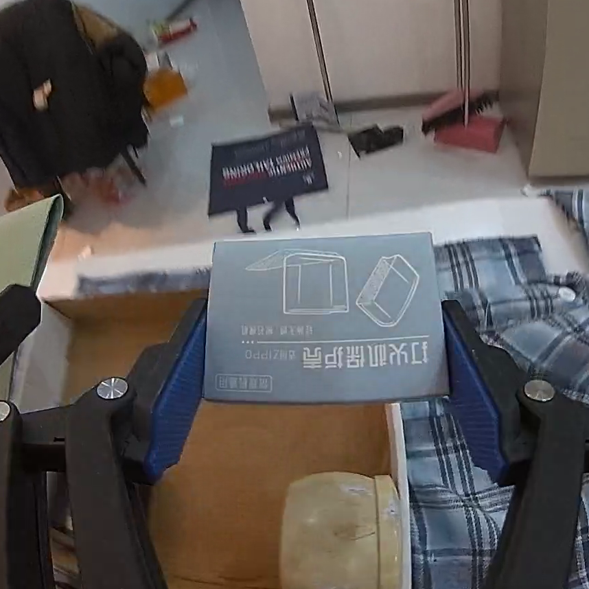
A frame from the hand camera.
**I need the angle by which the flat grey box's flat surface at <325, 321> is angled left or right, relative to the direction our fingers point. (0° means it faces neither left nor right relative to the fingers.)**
Left by 3 degrees.

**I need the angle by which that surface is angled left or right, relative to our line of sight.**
Left by 1 degree.

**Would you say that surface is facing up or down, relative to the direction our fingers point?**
Up.

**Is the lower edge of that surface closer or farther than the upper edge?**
Closer.

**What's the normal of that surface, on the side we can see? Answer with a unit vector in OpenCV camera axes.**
[-0.09, -0.30, -0.95]

